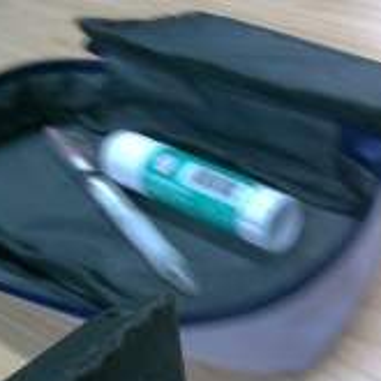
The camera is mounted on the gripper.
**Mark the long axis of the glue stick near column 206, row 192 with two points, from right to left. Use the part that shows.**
column 299, row 233 and column 100, row 145

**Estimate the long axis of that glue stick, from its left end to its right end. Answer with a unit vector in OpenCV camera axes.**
[0.72, 0.32, -0.62]

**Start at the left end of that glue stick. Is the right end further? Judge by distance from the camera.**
no

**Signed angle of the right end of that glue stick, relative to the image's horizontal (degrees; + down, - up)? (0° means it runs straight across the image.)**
24

